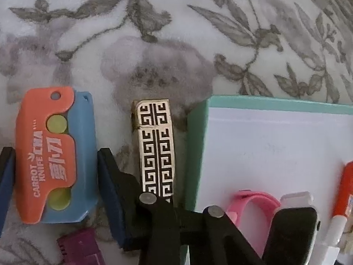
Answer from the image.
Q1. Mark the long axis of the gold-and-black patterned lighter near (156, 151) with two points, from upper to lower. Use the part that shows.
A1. (151, 98) and (158, 203)

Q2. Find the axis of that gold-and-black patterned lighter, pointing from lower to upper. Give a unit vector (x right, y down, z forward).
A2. [-0.13, -0.98, 0.17]

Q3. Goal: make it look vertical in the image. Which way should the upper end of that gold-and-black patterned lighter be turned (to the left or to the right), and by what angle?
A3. Turn it right by 4°.

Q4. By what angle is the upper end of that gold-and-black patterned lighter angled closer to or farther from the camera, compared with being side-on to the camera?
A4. Farther by 6°.

